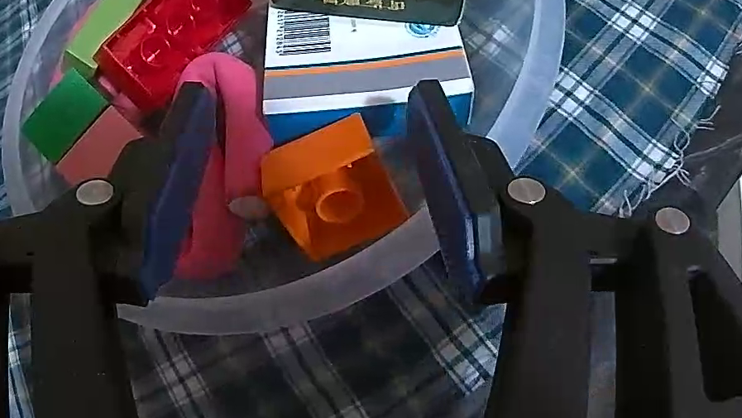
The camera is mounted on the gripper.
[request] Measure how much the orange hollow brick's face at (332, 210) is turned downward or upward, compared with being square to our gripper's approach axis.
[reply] up by 3°
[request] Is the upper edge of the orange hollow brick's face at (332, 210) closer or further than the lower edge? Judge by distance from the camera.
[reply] closer
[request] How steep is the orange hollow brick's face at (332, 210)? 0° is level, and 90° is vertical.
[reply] 65°
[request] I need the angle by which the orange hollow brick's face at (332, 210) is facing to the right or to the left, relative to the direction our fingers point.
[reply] right by 7°
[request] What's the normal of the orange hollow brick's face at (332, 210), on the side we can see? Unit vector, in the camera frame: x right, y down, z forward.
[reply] (0.22, 0.62, -0.75)
